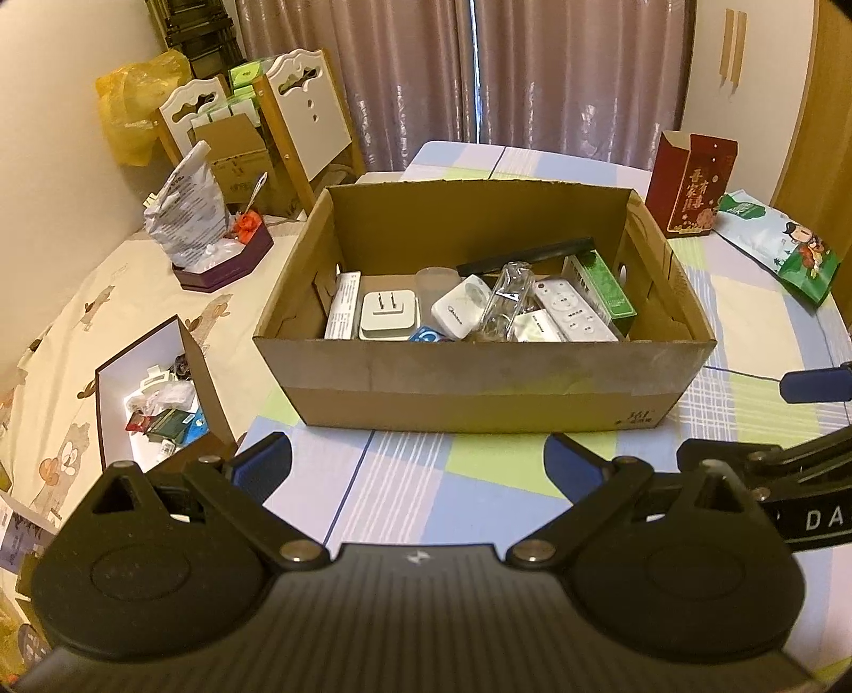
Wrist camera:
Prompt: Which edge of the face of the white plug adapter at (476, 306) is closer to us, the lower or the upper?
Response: Lower

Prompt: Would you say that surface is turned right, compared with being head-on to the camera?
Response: Yep

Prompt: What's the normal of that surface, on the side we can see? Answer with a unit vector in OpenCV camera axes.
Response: x=0.59, y=-0.51, z=-0.63

